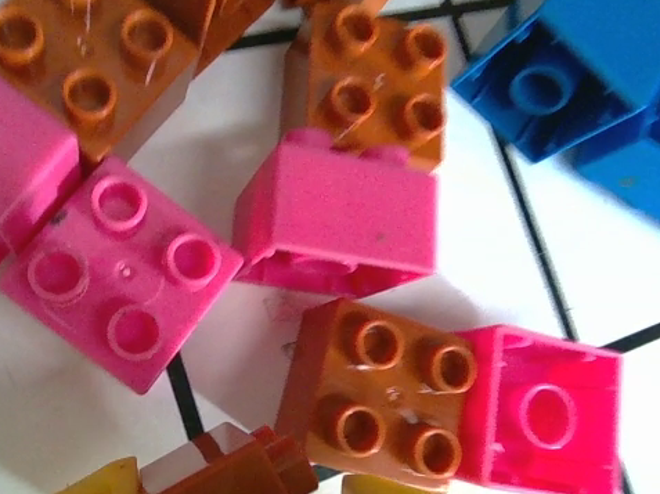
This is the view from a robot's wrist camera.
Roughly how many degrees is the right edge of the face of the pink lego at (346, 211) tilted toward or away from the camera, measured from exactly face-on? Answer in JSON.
{"direction": "away", "degrees": 26}

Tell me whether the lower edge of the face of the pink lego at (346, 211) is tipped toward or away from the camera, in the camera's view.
Toward.

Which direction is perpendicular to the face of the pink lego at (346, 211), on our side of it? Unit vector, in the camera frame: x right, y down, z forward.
[0.39, -0.24, -0.89]

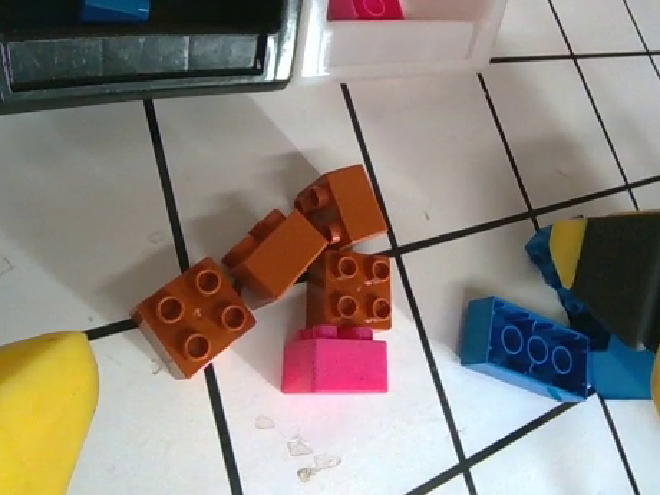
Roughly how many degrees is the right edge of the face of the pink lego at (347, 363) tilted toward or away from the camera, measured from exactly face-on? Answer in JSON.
{"direction": "away", "degrees": 26}

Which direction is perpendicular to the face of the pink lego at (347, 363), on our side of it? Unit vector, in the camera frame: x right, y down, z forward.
[0.41, -0.22, -0.88]

